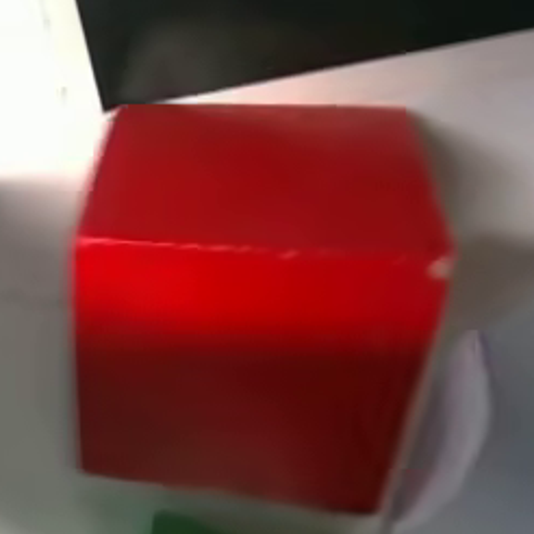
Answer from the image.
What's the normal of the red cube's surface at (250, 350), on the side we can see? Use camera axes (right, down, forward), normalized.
[-0.04, 0.48, -0.88]
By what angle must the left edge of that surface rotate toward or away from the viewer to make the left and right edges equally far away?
Turn it toward the viewer by 5°.
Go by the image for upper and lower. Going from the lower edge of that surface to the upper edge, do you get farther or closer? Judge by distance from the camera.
Closer.
